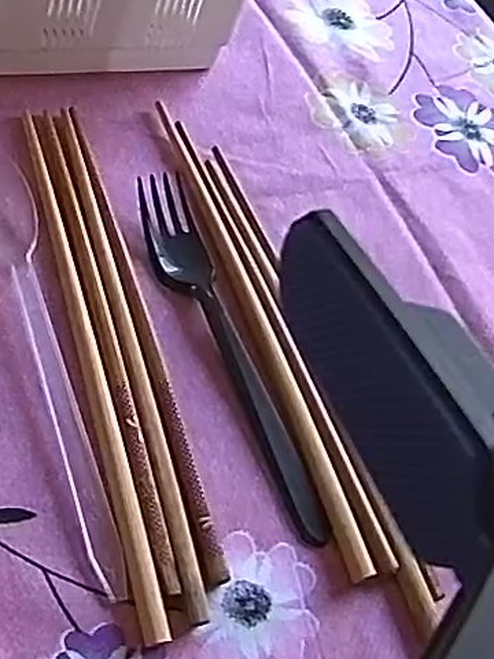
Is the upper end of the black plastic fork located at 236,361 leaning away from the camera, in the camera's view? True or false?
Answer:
true
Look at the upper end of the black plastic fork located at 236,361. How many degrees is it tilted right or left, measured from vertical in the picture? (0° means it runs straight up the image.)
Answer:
26° left
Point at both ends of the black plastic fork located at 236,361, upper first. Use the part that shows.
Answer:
142,178 and 324,544
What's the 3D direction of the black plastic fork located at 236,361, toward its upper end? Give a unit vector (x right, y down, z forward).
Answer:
[-0.45, -0.83, 0.33]
